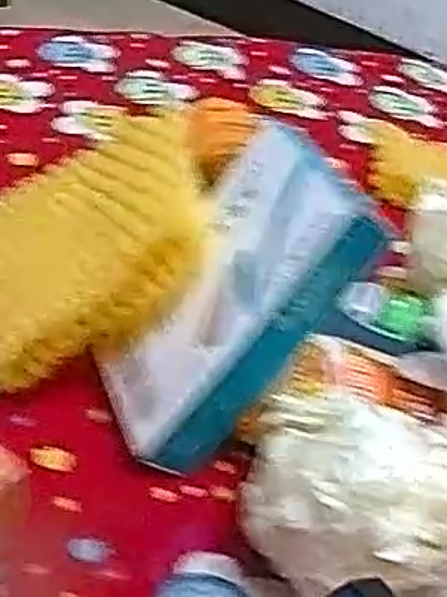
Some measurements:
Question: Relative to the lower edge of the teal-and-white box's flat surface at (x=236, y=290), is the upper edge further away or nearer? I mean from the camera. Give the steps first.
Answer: Normal (right, down, forward): (-0.68, -0.32, -0.66)
Result: further away

